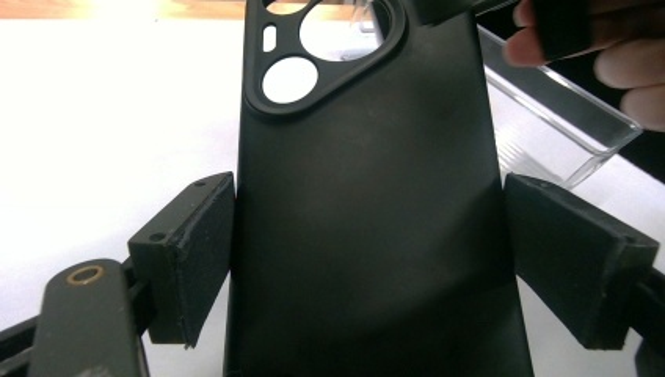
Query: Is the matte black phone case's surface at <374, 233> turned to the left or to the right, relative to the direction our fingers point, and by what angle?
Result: 7° to the left
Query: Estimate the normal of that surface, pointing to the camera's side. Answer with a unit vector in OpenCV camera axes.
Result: [-0.11, -0.24, -0.96]
